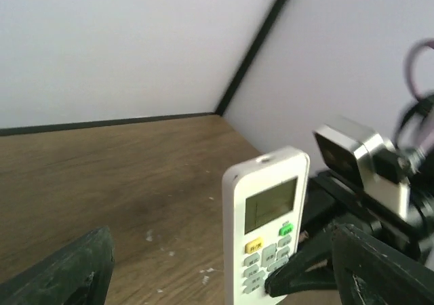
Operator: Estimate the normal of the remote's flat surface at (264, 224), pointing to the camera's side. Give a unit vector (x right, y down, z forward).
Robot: x=0.51, y=0.39, z=-0.77
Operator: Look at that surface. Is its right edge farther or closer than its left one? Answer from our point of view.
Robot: farther
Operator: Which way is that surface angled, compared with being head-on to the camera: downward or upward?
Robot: downward
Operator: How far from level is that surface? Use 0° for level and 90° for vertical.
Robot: 71°
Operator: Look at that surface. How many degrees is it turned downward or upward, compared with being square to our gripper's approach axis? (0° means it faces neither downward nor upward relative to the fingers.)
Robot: downward by 1°
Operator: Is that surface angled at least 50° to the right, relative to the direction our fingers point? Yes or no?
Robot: no
